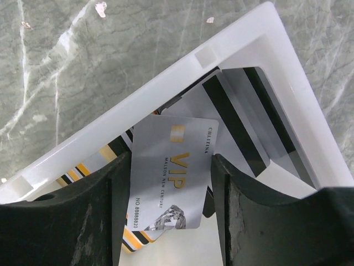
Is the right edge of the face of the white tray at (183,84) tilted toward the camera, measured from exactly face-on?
No.

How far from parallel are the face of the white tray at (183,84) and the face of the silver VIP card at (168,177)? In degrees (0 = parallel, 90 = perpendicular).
1°.

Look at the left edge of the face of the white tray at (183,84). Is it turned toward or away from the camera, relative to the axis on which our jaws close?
Toward.

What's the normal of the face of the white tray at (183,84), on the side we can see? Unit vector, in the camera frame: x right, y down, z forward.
[0.15, 0.26, -0.95]

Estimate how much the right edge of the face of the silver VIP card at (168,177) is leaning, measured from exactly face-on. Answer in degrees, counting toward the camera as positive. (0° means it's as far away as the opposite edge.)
-6

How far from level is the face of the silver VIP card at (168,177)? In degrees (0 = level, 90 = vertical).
3°.

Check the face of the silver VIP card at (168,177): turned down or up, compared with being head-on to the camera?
Down.

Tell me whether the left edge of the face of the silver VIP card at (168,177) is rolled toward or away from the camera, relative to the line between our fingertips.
Toward.

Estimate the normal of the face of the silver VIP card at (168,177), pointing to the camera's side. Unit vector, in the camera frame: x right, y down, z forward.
[0.14, 0.26, -0.96]

